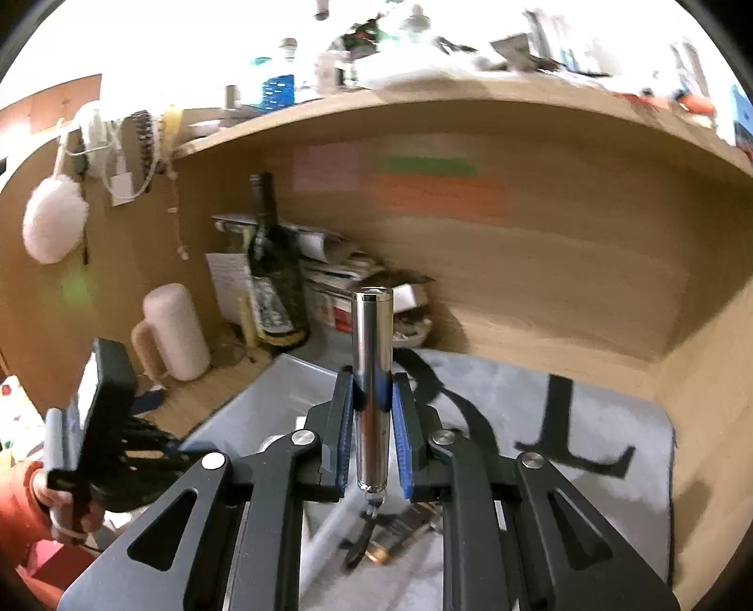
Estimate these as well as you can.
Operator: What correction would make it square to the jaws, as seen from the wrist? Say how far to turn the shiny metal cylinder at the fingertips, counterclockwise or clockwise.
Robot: 0 deg
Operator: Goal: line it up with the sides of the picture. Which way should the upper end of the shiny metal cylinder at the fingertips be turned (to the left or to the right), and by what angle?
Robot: turn it to the left by 1 deg
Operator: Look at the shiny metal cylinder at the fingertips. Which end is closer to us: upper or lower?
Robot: the upper end
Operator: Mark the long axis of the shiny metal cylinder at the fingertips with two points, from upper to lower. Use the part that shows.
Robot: 374,287 and 372,492
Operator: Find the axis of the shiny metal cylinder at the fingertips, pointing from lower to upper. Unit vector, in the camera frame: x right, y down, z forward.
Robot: x=0.01, y=-0.99, z=-0.15
